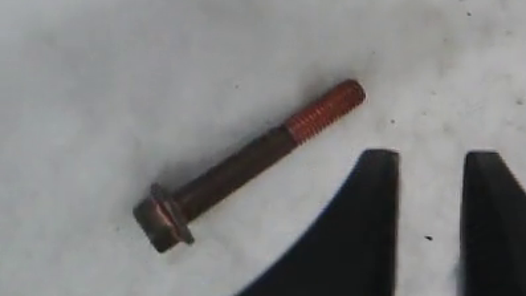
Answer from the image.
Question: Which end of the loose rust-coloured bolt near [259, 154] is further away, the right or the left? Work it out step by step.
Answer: Ends: right [361, 86]; left [144, 232]
Axis, left to right (right, down, forward): [0.80, -0.53, 0.26]
Result: right

